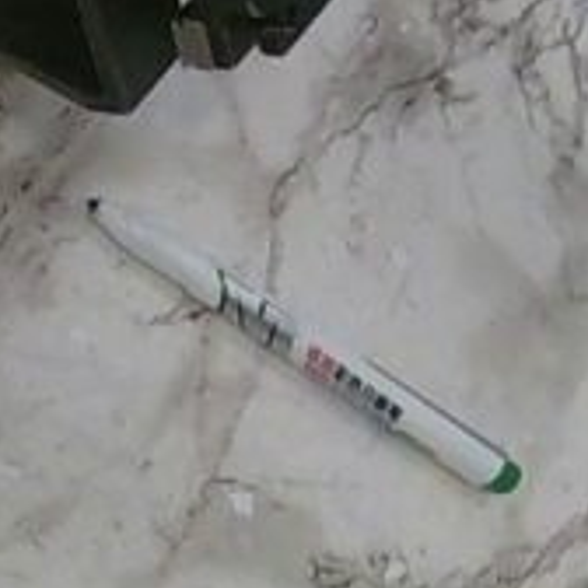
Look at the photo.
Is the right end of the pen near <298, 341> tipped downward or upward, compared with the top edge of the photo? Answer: downward
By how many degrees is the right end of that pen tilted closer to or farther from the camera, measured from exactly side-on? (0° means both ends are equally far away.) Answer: 28 degrees farther from the camera
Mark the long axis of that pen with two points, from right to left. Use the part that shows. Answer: <518, 486> and <87, 204>
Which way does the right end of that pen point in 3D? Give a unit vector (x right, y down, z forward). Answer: [0.74, 0.51, 0.44]
